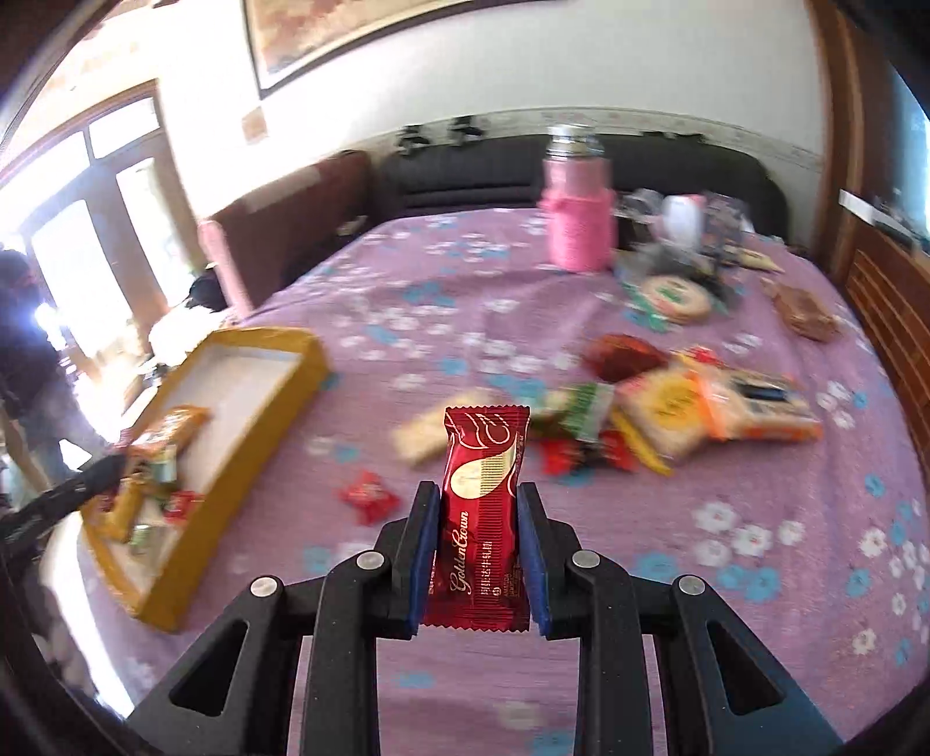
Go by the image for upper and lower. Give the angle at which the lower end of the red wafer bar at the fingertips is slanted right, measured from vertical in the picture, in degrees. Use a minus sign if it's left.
-3
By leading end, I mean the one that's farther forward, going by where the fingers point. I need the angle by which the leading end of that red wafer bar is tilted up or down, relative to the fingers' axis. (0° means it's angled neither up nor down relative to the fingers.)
39° up
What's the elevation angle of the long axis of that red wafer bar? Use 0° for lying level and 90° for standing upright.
7°
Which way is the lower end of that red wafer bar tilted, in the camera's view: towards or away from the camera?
towards
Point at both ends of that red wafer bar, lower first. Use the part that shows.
x=473, y=631 and x=486, y=404
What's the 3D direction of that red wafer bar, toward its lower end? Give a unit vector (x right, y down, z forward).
[-0.08, 0.76, -0.64]
